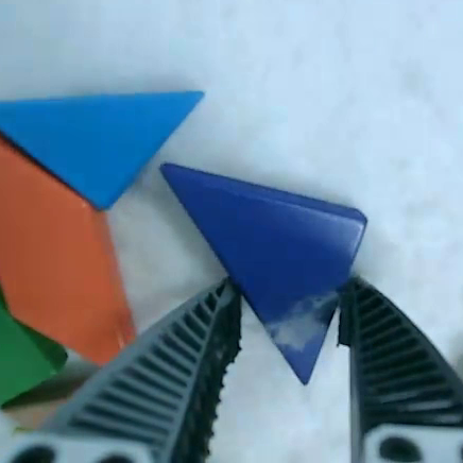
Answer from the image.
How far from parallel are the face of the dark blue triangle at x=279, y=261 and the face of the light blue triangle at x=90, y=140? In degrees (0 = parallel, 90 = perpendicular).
5 deg
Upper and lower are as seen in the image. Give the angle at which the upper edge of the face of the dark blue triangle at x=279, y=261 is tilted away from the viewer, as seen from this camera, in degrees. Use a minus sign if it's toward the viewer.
-26
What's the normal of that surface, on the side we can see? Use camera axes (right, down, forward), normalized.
x=-0.09, y=0.38, z=-0.92
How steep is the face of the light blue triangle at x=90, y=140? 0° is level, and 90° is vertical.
2 deg
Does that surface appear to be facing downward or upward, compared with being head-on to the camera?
Down
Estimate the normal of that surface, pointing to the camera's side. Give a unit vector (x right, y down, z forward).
x=-0.06, y=0.32, z=-0.95
